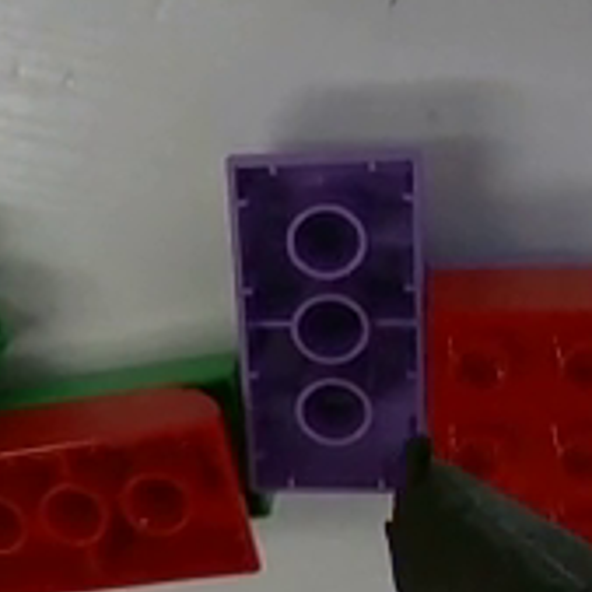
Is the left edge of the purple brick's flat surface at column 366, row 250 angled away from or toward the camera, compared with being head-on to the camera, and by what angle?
away by 4 deg
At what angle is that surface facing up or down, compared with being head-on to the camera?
down by 22 deg
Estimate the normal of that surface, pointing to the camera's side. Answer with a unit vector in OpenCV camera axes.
[-0.12, 0.40, -0.91]
